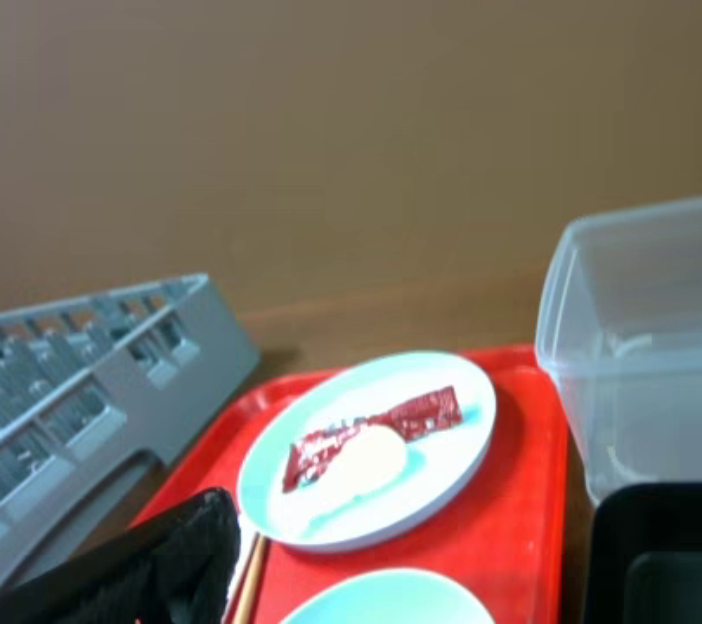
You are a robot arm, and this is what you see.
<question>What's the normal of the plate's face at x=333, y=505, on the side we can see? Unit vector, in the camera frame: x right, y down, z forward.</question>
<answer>x=-0.39, y=-0.81, z=-0.45</answer>
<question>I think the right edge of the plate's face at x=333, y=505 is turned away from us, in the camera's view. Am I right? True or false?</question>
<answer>False</answer>
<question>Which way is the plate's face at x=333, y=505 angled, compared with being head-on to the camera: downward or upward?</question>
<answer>Up</answer>
